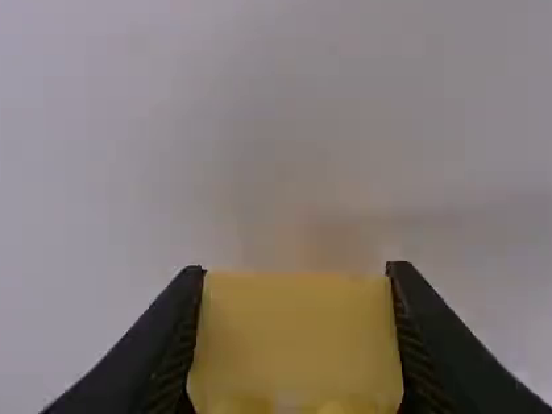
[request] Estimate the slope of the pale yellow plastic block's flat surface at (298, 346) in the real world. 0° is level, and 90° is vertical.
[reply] 57 degrees
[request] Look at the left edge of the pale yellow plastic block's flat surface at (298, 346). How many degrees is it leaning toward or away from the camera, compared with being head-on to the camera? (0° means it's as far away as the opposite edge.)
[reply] away by 1 degree
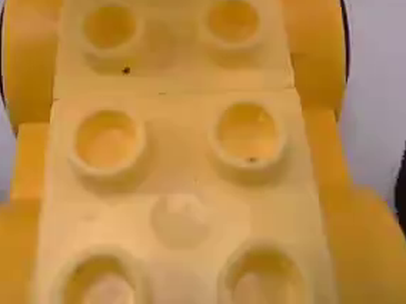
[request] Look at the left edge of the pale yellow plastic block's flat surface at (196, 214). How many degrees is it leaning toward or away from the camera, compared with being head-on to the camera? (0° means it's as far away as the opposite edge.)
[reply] away by 1 degree
